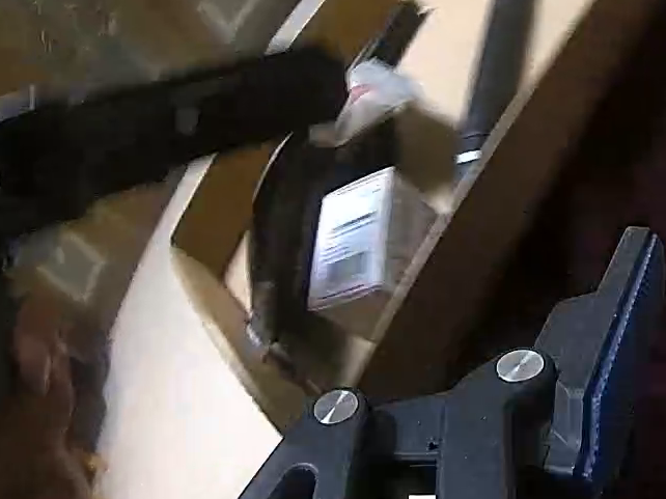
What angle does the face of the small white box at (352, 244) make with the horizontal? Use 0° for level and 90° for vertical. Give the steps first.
Normal (right, down, forward): (-0.71, -0.44, -0.55)
Up: (-0.74, -0.44, -0.51)
Result: 3°.
